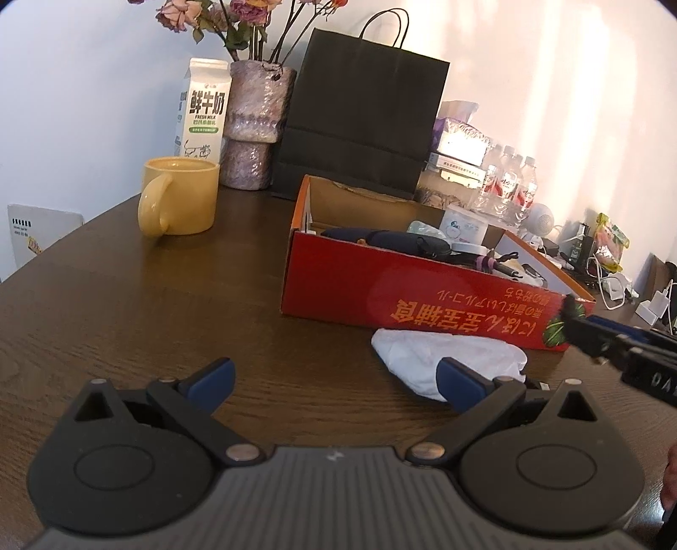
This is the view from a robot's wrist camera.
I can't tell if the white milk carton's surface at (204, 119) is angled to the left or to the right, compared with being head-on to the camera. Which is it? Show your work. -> Normal (right, down, forward): x=0.61, y=0.46, z=-0.65
Result: To the right
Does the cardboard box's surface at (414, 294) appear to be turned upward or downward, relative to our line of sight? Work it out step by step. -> Normal (right, down, forward): x=0.04, y=0.50, z=-0.86
Result: Downward
